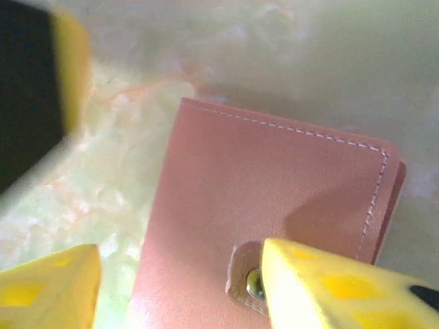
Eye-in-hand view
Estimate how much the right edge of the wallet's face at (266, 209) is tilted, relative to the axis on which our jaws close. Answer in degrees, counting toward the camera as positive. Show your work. Normal (right, down, forward): (-0.39, -0.02, -0.92)
Line between the fingertips: (0.99, -0.03, 0.12)
Result: 30
